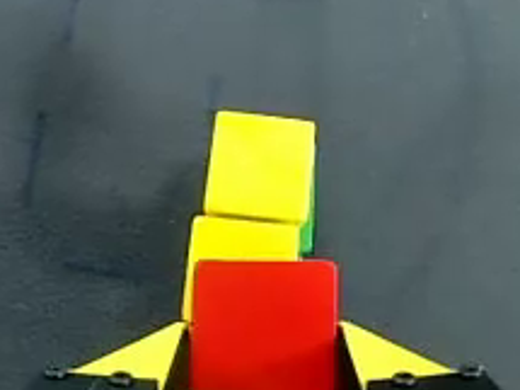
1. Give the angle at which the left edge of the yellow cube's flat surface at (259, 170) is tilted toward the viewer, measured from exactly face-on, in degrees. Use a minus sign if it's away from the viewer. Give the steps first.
Normal (right, down, forward): (0.05, -0.18, -0.98)
Result: 3
